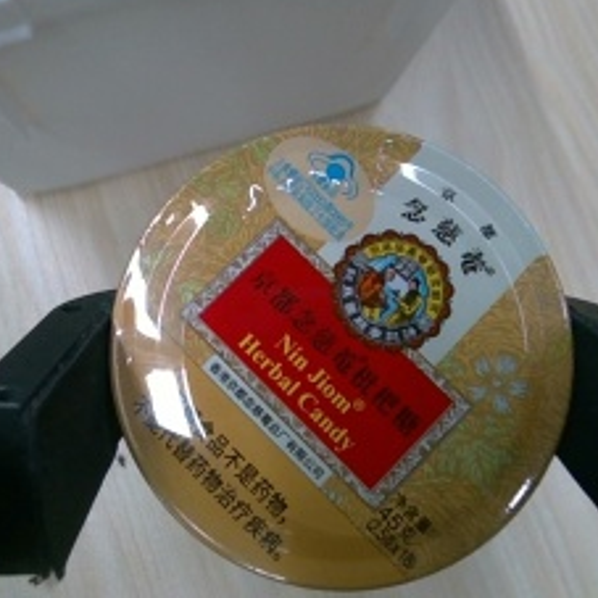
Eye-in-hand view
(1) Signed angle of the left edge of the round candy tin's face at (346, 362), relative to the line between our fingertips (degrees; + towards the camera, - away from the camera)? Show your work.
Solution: Normal (right, down, forward): x=0.06, y=-0.05, z=-1.00
Line between the fingertips: x=1.00, y=0.01, z=0.05
Result: 0
